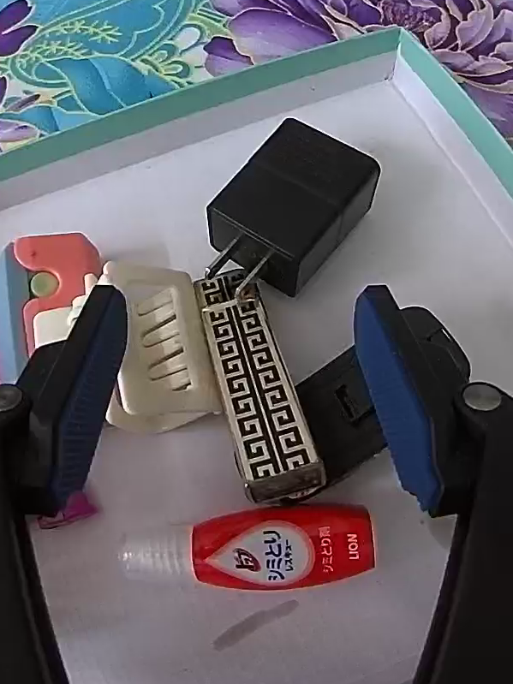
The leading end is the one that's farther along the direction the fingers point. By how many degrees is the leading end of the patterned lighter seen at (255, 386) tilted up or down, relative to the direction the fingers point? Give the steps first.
Ends: upper (217, 270); lower (294, 501)
Axis, lower to upper (right, down, forward): (-0.29, -0.87, 0.39)
Fingers: (-0.04, -0.56, 0.83)
Result: Up by 31°.
